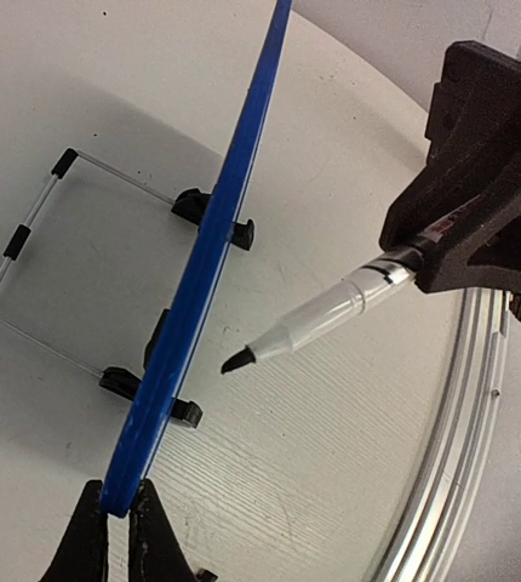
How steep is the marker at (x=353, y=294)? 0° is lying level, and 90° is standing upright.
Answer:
17 degrees
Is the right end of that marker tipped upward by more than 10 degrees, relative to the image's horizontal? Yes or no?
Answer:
Yes
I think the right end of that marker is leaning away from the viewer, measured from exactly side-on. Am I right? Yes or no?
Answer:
Yes
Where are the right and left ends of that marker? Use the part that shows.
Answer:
(x=476, y=203) and (x=223, y=374)
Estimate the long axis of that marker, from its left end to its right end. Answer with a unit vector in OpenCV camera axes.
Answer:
[0.83, -0.47, 0.30]
